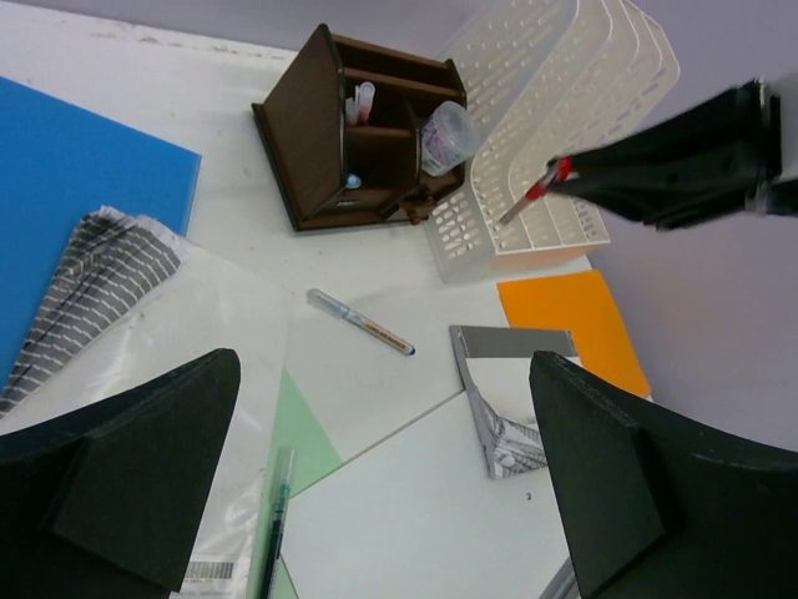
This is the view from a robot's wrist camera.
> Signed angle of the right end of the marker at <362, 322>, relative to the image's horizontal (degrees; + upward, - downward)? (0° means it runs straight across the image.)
-30
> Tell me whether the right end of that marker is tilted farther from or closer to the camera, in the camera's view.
Farther from the camera.
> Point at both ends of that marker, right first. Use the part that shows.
<415, 352> and <308, 292>
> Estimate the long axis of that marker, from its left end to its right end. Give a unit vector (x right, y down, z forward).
x=0.78, y=0.48, z=0.41
